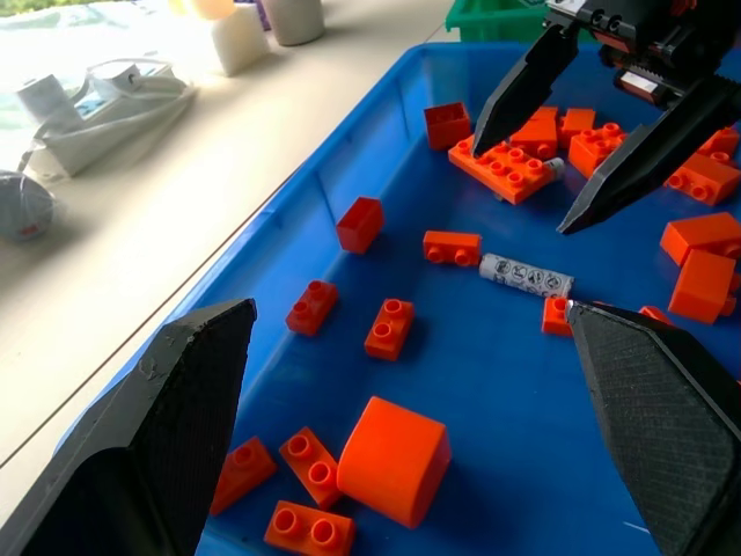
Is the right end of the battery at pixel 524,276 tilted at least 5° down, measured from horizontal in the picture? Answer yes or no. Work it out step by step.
Ends: right 570,290; left 480,263
Result: yes
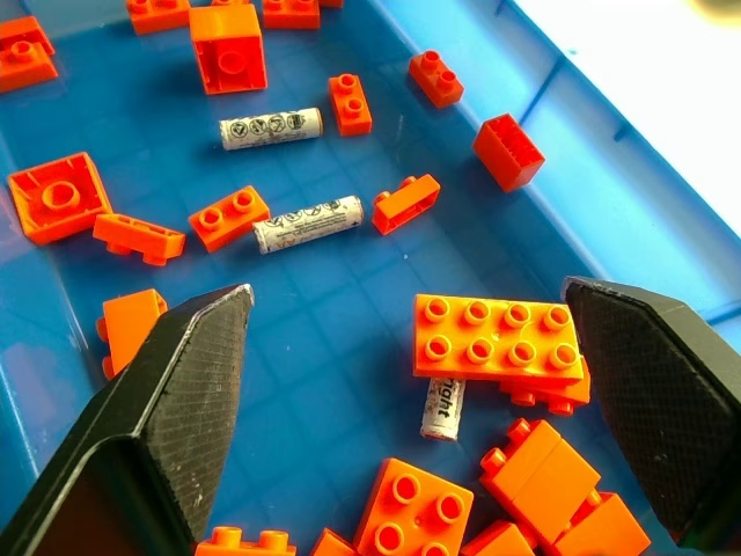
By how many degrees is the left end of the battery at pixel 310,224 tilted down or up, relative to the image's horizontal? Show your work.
Ends: left 257,240; right 362,208
Result: 17° down
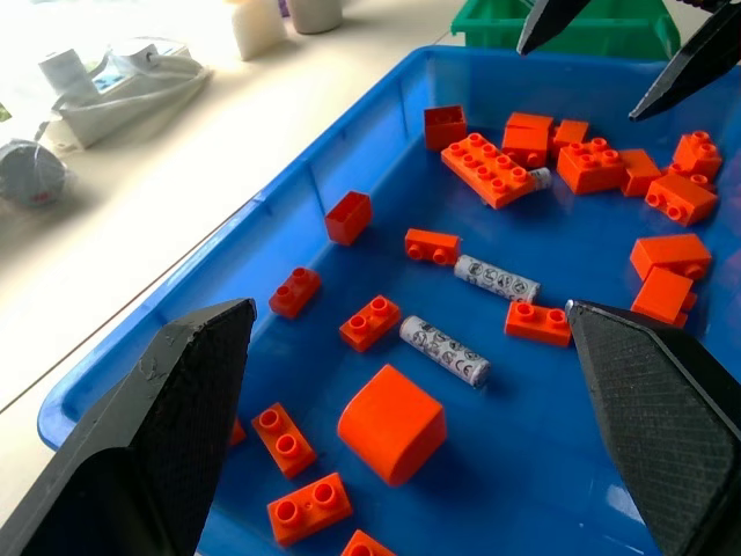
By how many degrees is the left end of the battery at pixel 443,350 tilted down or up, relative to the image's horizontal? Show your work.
Ends: left 402,322; right 486,378
Result: 34° up
